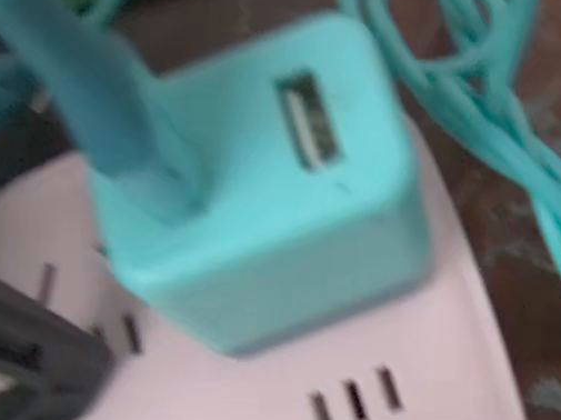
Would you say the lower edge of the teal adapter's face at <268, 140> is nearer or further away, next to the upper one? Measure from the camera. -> Nearer.
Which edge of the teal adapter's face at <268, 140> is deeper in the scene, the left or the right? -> Left.
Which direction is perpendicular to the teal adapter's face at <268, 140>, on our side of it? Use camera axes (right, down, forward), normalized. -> [-0.19, -0.32, -0.93]
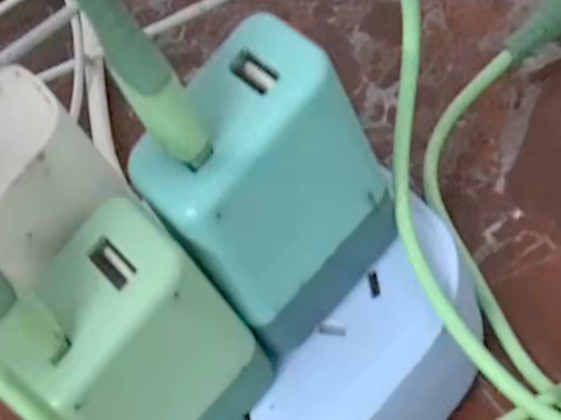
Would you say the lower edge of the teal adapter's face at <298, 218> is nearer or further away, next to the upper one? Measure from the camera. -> Further away.
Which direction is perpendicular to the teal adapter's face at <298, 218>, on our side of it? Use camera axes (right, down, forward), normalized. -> [0.59, 0.35, -0.72]
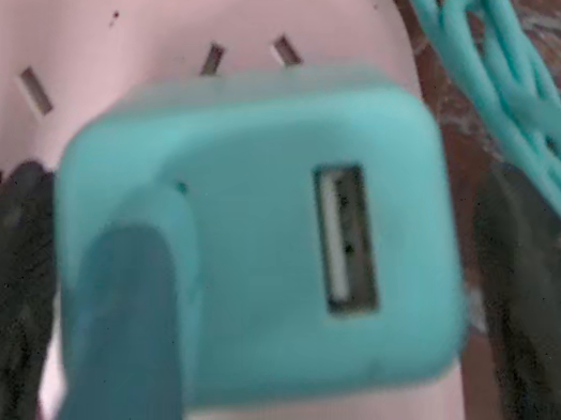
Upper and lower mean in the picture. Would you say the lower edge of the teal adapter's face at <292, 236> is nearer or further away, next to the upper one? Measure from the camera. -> Further away.
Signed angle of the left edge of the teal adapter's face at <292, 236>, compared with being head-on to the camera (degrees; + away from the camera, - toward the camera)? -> -4
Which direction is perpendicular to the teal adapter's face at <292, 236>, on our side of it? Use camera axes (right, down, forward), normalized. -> [0.05, 0.25, -0.97]
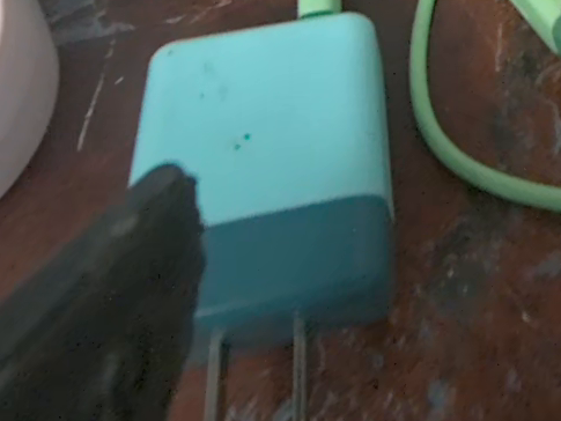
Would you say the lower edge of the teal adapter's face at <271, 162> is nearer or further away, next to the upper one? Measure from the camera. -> Nearer.
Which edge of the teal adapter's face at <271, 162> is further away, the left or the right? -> Left.
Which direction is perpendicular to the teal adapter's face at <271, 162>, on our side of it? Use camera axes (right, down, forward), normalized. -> [-0.20, -0.28, -0.94]
